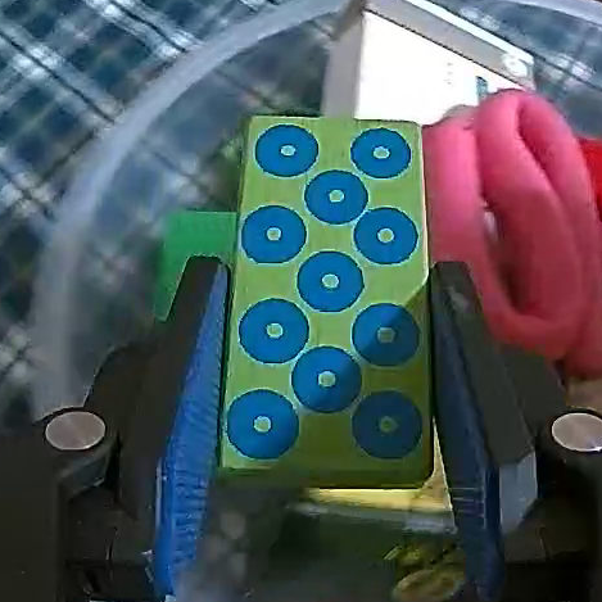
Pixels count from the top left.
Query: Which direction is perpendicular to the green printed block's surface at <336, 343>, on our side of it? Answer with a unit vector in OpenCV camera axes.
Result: (-0.02, -0.33, -0.94)
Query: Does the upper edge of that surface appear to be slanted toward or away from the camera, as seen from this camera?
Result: Away.
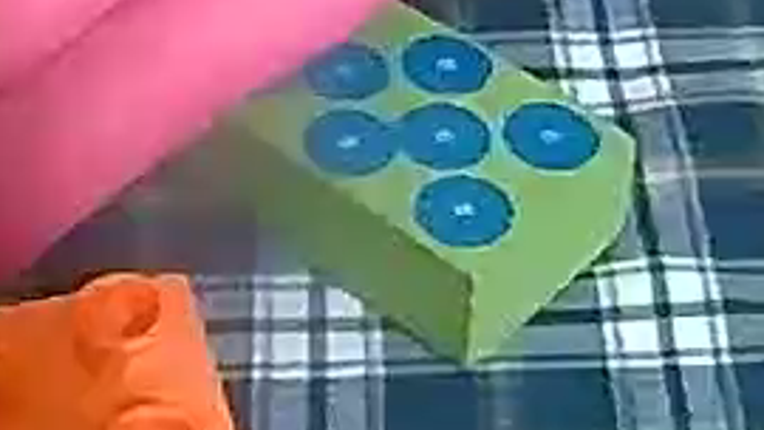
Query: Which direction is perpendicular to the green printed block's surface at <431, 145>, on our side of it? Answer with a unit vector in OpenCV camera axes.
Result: (0.04, -0.70, -0.71)
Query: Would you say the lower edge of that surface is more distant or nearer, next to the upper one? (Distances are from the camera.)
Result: Nearer.
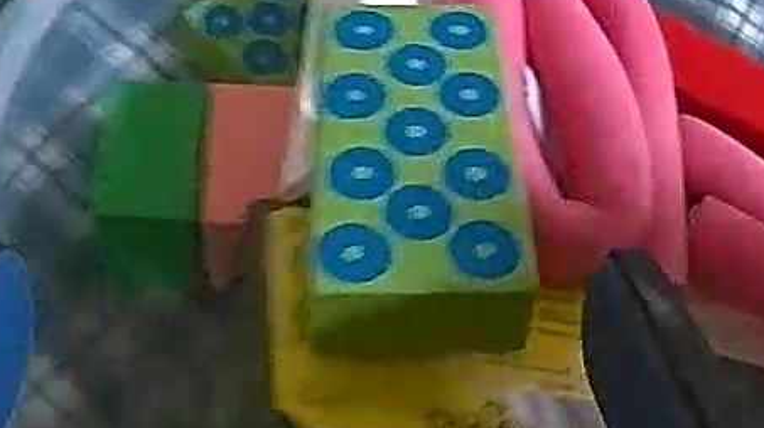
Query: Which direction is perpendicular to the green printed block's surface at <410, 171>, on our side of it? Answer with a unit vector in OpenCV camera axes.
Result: (0.04, -0.64, -0.77)
